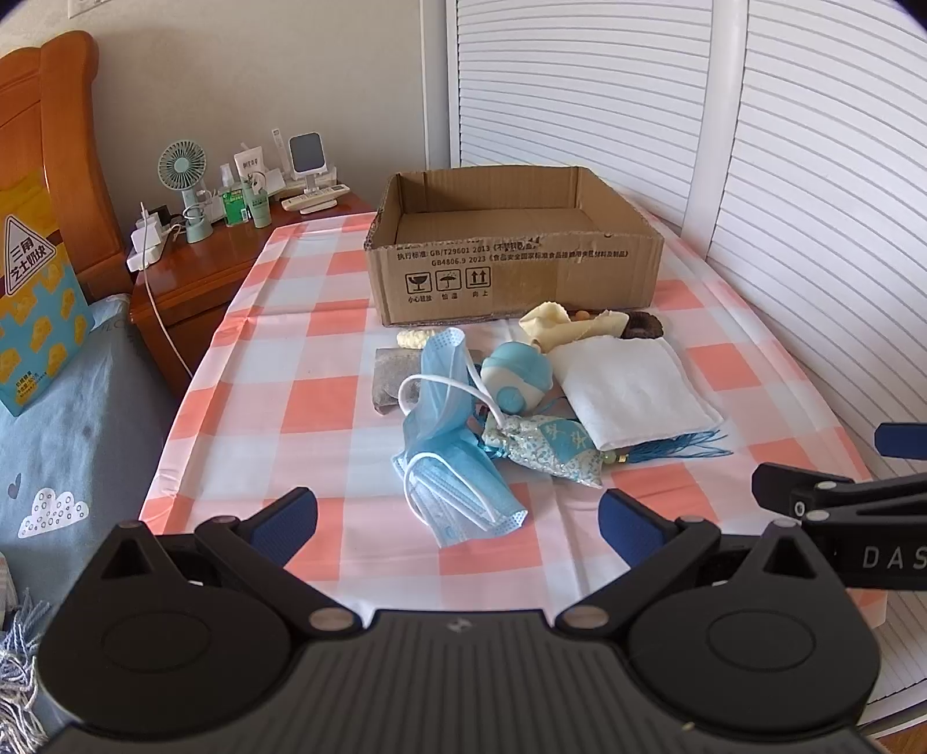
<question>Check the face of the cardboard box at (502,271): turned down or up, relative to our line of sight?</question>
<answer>Down</answer>
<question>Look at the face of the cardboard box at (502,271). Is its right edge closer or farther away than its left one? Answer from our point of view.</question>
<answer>Farther away</answer>
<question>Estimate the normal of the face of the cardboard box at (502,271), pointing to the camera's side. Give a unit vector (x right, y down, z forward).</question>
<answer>(0.08, 0.68, -0.73)</answer>
